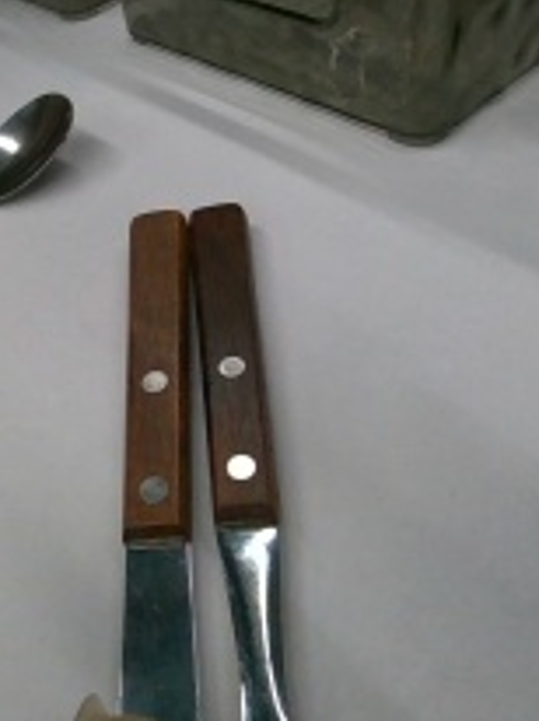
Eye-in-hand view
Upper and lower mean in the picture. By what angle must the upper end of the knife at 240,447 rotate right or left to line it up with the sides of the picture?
turn it right by 6 deg
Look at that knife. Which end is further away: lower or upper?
the upper end
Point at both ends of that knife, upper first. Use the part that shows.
215,206 and 267,719
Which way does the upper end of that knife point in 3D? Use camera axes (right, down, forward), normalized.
x=-0.11, y=-0.80, z=0.58
